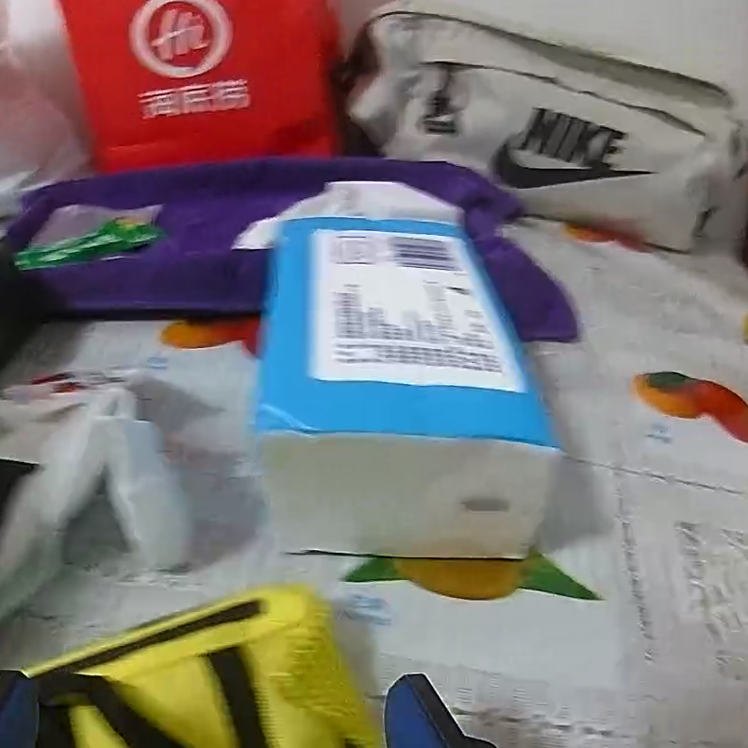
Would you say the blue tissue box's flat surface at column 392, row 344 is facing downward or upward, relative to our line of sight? Upward.
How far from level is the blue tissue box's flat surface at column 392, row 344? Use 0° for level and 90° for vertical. 2°.
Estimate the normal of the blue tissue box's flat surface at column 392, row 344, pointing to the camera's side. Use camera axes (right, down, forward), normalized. [0.05, -0.79, -0.60]
